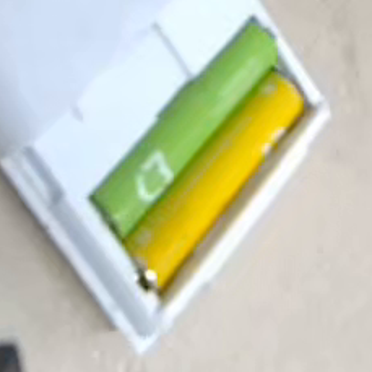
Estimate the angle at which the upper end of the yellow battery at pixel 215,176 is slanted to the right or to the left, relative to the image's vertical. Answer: 39° right
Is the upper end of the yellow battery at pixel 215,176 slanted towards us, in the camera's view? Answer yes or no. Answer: No
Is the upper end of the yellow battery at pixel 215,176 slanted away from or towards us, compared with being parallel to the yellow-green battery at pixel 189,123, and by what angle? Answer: 1° away
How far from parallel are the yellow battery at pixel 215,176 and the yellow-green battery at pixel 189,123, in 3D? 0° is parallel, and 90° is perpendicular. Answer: 1°
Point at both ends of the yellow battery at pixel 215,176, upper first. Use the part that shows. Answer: 291,82 and 135,276
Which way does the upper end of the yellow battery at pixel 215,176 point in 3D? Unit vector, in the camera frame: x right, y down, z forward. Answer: x=0.62, y=-0.68, z=0.40
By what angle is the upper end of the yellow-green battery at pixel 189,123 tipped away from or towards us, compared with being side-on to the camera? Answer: 25° away
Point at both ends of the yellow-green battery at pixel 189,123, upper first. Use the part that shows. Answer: 271,30 and 102,220
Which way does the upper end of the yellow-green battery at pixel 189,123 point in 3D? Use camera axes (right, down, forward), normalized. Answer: x=0.63, y=-0.67, z=0.39
